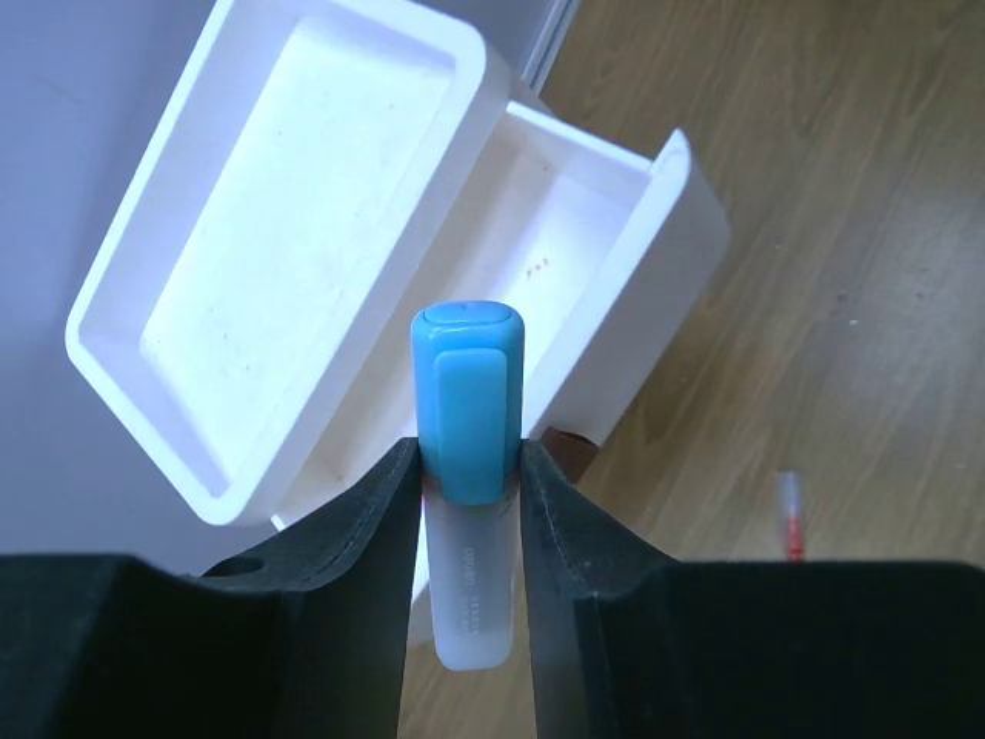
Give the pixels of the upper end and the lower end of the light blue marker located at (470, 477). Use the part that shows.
(468, 302) and (473, 669)

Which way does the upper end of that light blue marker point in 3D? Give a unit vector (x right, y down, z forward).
x=0.01, y=-0.84, z=-0.54

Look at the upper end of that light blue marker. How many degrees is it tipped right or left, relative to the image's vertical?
left by 1°

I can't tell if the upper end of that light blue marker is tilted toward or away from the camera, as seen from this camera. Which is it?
toward the camera

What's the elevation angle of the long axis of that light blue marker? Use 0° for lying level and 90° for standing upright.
36°

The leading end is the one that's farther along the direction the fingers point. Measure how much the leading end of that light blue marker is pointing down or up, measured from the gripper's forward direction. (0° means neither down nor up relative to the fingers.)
up by 73°

